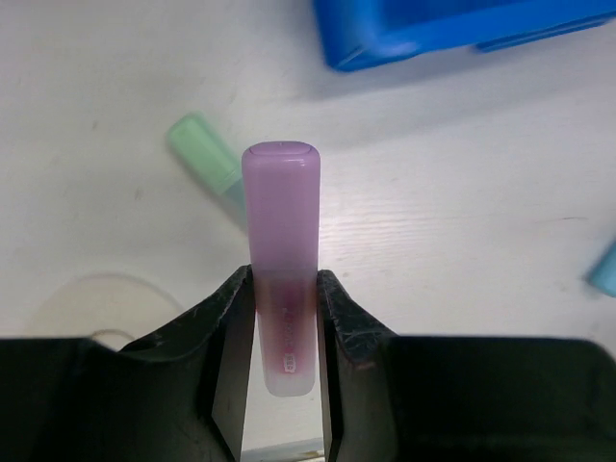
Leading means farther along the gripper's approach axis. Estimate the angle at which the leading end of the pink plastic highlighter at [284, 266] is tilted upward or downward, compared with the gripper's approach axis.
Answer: upward by 72°
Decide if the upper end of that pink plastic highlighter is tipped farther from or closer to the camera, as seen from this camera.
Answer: closer to the camera
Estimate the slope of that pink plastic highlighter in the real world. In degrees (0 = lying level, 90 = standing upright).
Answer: 18°
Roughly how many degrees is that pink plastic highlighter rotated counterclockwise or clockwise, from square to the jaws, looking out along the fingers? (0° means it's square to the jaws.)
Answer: counterclockwise by 2°
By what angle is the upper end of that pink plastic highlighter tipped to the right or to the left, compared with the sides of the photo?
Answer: to the left by 4°
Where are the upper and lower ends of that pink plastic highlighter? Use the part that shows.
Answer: [275, 142] and [294, 396]
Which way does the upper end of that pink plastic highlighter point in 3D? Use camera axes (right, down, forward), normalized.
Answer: [-0.03, -0.85, -0.53]
